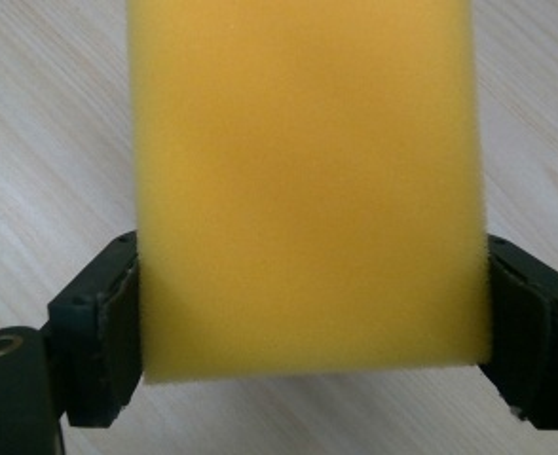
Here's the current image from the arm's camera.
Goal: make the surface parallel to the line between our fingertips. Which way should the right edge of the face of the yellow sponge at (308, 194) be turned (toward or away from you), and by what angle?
Turn it away from me by 1 deg
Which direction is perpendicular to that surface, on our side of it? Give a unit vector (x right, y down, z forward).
[0.01, -0.01, -1.00]
